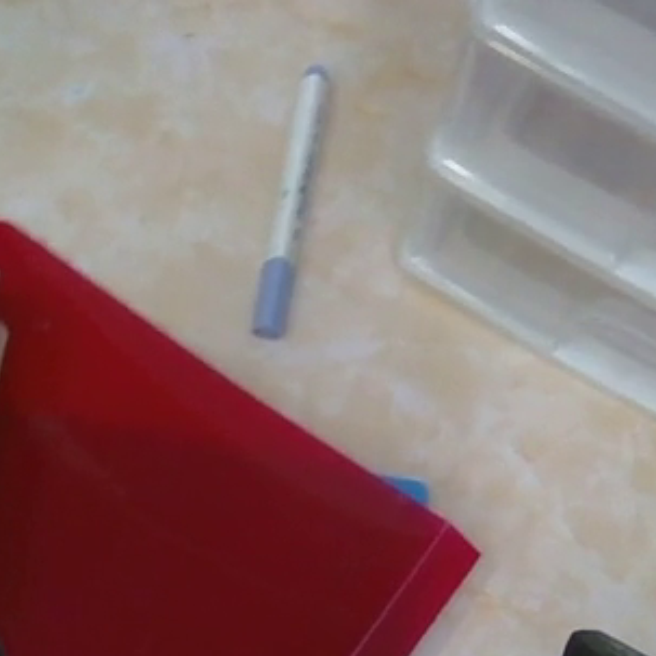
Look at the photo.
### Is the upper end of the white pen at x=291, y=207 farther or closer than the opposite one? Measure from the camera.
Farther.

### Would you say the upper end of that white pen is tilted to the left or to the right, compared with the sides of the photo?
Right.

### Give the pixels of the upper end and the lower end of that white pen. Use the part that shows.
x=318, y=65 and x=266, y=337

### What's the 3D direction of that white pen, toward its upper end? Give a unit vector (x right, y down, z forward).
[0.15, -0.89, 0.44]

